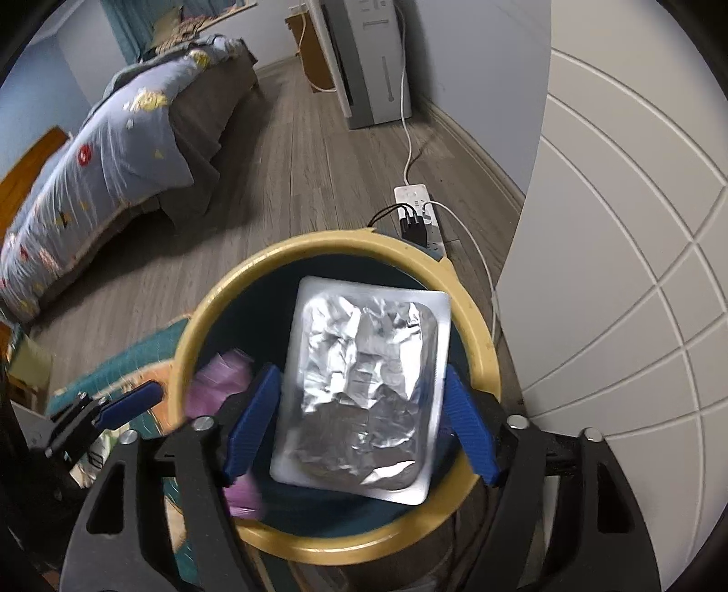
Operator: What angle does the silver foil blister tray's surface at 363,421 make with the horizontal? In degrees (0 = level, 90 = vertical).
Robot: 22°.
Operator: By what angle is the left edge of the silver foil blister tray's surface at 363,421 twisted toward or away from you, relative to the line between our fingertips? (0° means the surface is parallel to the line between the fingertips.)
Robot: 0°.
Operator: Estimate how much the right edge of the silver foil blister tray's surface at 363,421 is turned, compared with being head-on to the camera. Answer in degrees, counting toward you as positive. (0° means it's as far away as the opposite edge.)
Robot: 0
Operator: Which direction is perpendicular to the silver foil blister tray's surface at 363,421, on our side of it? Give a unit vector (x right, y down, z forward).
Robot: [0.01, -0.19, -0.98]
